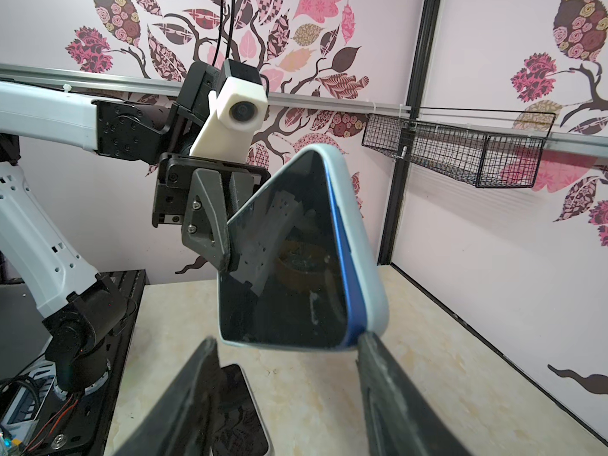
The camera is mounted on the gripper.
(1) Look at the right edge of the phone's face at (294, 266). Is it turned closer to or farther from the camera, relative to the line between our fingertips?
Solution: closer
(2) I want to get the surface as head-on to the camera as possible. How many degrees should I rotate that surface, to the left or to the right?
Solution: turn it 61 deg right
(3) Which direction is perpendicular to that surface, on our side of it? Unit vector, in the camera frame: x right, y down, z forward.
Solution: (-0.86, -0.02, -0.51)
